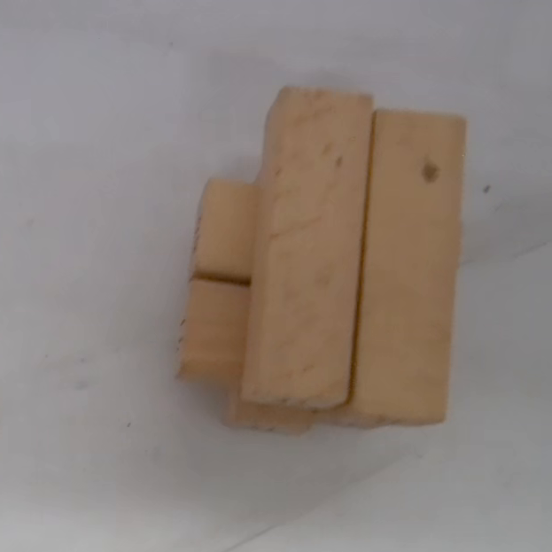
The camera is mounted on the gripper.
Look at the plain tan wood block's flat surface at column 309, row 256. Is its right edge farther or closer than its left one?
Farther
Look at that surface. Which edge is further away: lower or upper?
The upper edge
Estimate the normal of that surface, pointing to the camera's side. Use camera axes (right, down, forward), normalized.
[0.28, -0.31, -0.91]
